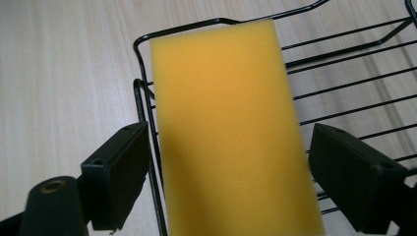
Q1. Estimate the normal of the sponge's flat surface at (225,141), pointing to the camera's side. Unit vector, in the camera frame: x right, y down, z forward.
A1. x=-0.04, y=-0.23, z=-0.97

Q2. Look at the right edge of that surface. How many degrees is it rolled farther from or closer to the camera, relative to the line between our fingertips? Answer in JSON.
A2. {"direction": "closer", "degrees": 3}

